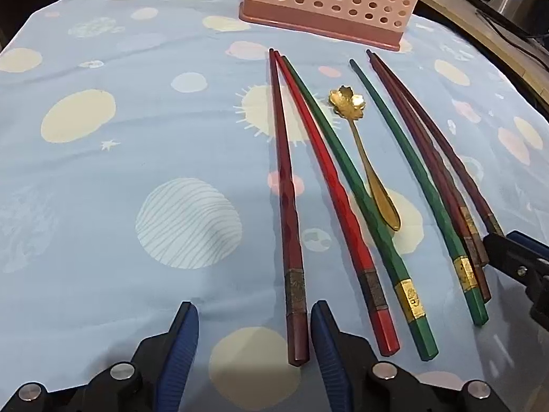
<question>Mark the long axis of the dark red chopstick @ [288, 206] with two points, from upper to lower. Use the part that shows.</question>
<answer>[271, 49] and [299, 365]</answer>
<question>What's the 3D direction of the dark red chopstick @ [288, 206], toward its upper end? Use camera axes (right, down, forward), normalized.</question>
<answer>[-0.05, -0.81, 0.59]</answer>
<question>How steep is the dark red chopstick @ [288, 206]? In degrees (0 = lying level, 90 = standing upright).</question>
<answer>0°</answer>
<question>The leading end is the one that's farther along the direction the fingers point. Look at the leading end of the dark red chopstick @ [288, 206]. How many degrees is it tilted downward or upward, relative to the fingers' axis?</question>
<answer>42° up</answer>
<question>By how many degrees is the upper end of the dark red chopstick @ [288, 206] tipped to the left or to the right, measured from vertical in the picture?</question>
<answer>5° left</answer>
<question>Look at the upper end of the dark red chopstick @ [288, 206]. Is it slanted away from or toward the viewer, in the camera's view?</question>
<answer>away</answer>
